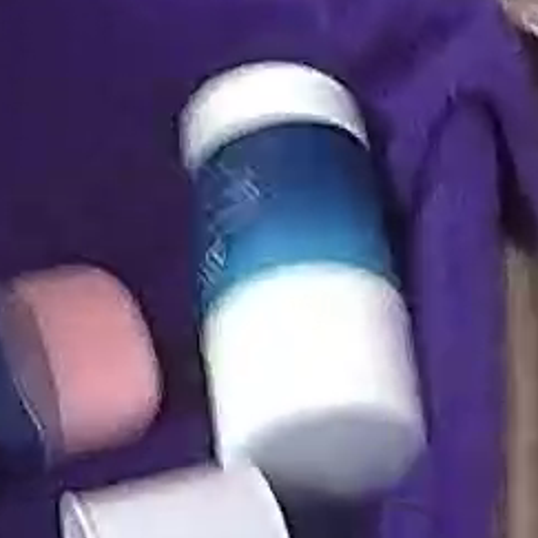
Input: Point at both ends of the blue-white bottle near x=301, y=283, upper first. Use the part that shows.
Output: x=263, y=64 and x=332, y=504
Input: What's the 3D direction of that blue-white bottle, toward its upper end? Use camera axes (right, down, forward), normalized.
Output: x=-0.12, y=-0.83, z=0.55
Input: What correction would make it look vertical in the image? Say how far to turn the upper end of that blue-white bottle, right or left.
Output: turn it right by 9 degrees
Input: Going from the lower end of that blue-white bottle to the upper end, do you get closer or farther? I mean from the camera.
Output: farther
